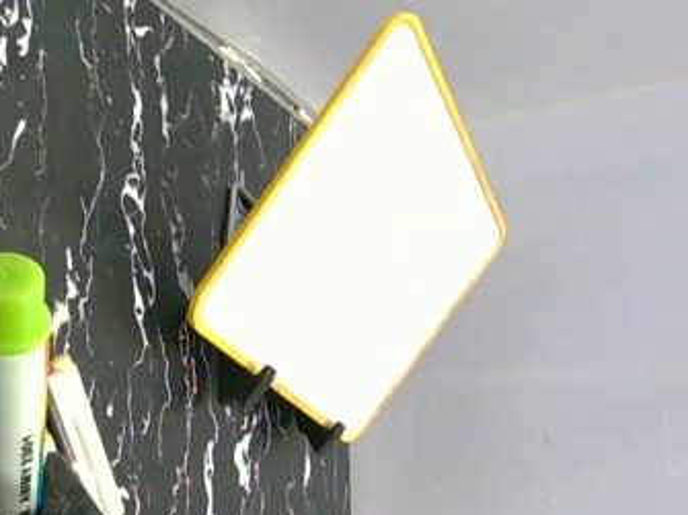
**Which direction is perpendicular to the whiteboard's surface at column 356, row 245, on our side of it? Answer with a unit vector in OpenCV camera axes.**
x=0.77, y=0.40, z=-0.49

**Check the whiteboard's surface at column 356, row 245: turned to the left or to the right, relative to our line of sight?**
right

